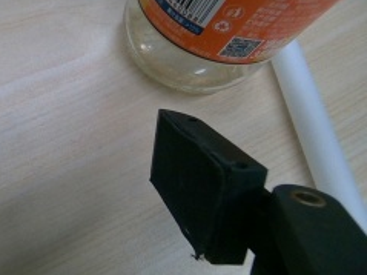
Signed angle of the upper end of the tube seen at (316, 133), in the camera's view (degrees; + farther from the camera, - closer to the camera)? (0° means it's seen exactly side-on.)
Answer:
15
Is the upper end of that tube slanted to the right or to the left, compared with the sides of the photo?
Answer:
To the left.
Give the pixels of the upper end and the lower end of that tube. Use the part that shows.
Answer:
(281, 45) and (357, 233)
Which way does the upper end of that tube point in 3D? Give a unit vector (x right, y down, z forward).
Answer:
(-0.19, -0.93, 0.30)
